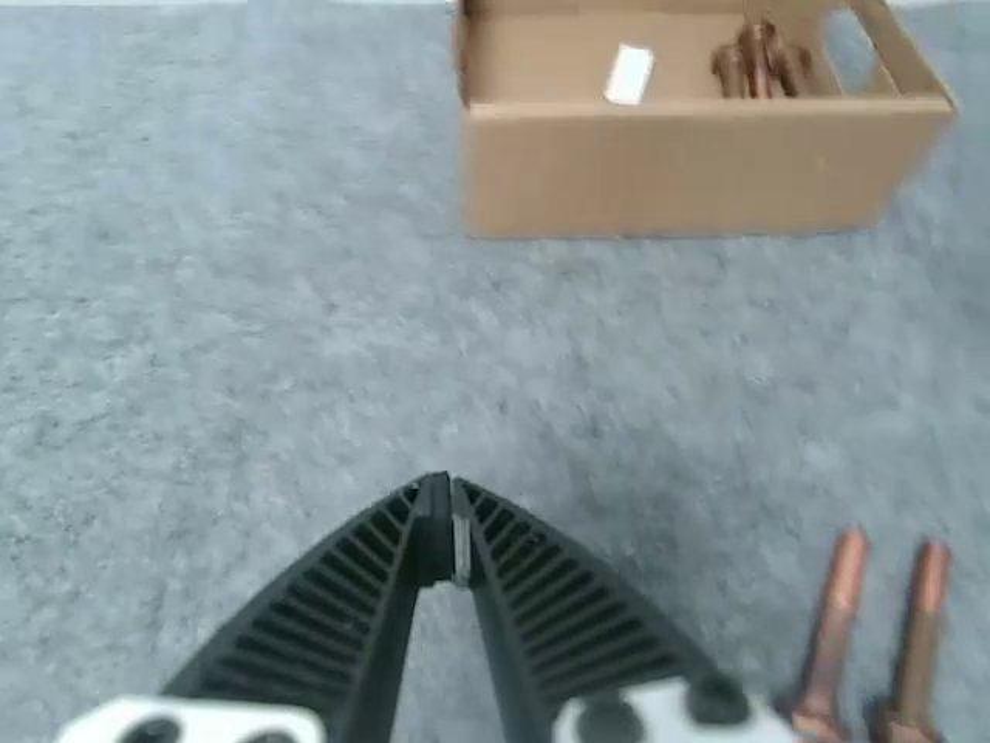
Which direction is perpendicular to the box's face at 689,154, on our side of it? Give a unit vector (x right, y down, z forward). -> [0.04, 0.85, -0.53]
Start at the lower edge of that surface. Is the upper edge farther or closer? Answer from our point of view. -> closer
